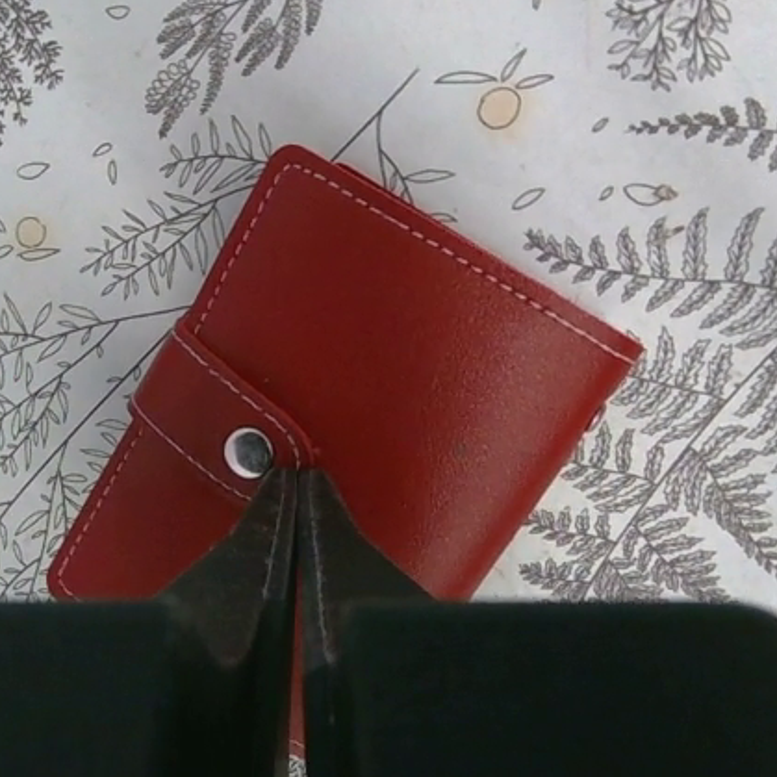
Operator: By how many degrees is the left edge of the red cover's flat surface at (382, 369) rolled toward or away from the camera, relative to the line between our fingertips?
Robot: away by 12 deg
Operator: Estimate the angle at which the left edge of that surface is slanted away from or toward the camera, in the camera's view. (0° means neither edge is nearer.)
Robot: away by 7 deg
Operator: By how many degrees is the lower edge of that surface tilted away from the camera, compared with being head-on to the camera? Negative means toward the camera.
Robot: 7
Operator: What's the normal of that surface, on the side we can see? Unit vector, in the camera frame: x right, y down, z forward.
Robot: (-0.11, 0.15, -0.98)
